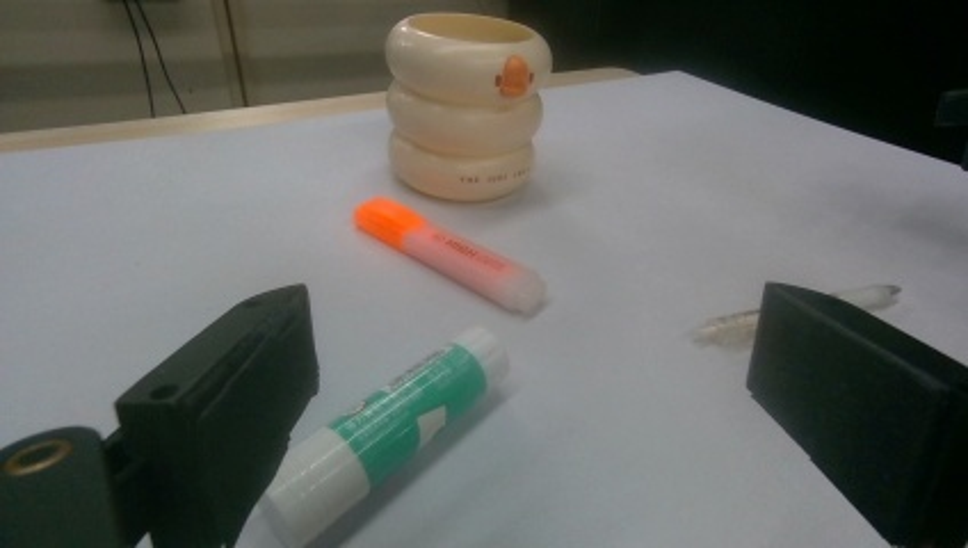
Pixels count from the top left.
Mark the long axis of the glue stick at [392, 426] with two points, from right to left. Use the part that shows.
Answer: [500, 344] and [266, 522]
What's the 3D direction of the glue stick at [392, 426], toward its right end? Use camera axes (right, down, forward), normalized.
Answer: x=0.66, y=-0.40, z=0.63
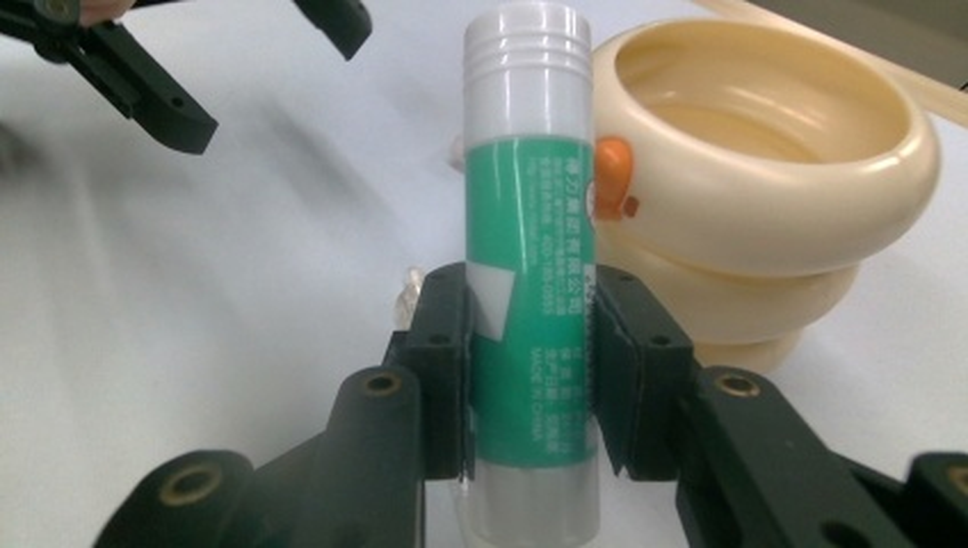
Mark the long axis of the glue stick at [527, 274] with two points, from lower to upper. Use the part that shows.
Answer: [536, 547] and [517, 2]
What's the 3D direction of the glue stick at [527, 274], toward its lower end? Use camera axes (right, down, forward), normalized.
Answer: x=0.03, y=1.00, z=-0.04
